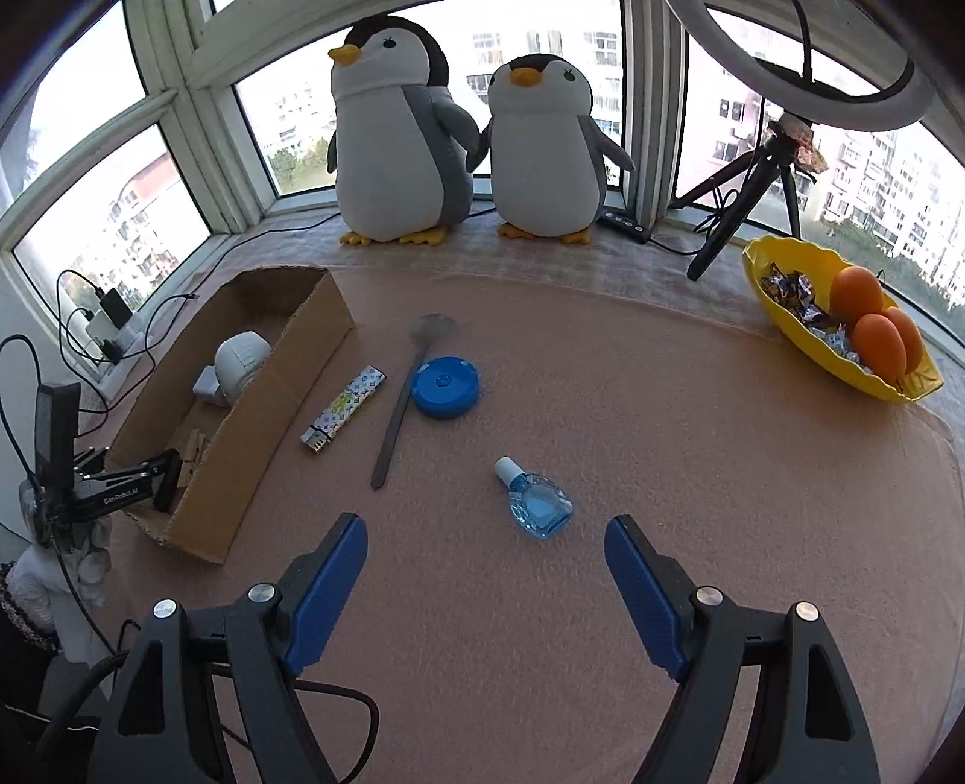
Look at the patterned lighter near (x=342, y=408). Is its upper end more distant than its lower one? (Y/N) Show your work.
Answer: Ends: upper (x=378, y=368); lower (x=308, y=448)
Axis, lower to upper (right, down, forward): [0.55, -0.71, 0.43]
Result: Y
